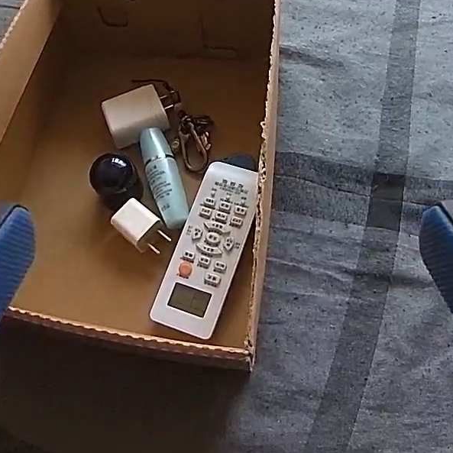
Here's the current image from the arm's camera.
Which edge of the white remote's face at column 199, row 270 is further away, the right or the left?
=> the left edge
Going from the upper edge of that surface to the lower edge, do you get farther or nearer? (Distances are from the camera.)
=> nearer
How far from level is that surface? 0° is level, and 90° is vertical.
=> 6°
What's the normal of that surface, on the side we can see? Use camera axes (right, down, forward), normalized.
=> x=-0.11, y=-0.25, z=-0.96
